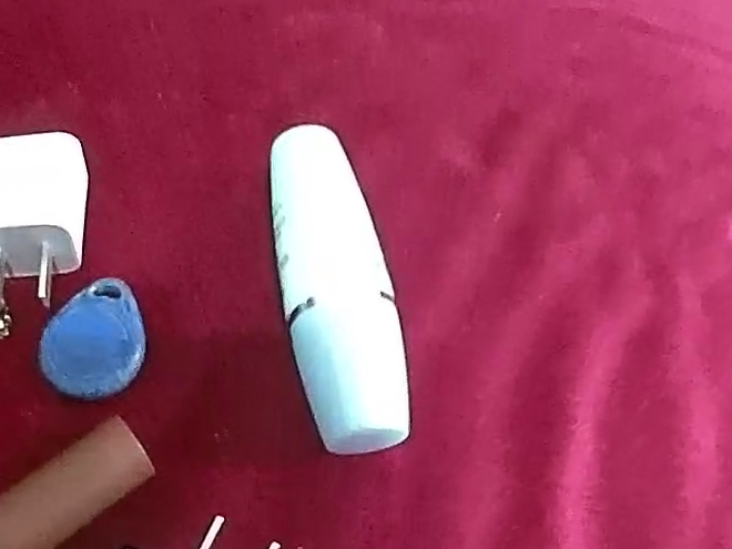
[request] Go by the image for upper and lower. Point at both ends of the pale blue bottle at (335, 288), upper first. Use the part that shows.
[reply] (298, 125) and (369, 453)
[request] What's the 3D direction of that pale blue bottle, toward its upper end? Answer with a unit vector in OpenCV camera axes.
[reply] (-0.20, -0.85, 0.48)
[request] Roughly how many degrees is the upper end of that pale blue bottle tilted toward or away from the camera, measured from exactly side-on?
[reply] away from the camera by 30°
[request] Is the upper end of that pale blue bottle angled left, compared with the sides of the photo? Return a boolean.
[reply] true
